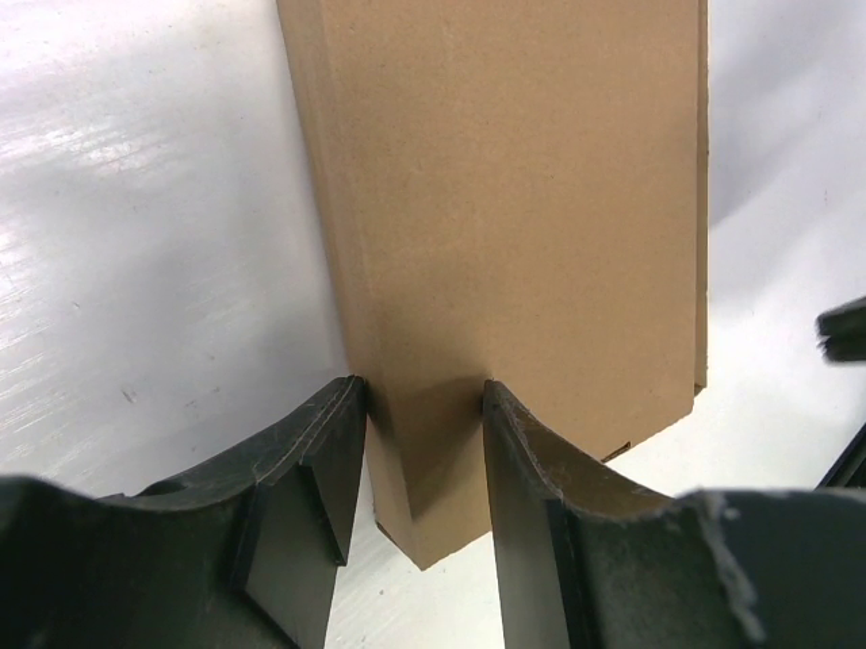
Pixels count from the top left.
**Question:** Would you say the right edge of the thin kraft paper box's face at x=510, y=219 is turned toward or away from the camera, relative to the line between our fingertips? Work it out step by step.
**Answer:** Normal (right, down, forward): [0.51, 0.18, -0.84]
Line between the fingertips: [1.00, 0.01, -0.02]
Result: away

